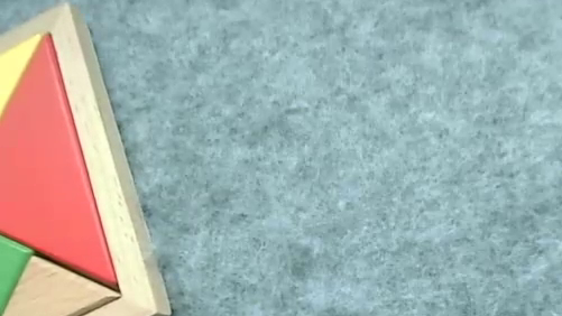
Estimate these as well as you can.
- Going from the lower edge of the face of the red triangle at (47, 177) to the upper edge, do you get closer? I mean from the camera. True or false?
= False.
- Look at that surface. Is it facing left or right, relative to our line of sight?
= Left.
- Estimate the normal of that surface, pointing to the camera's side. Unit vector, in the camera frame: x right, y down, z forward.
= x=-0.32, y=-0.38, z=-0.87
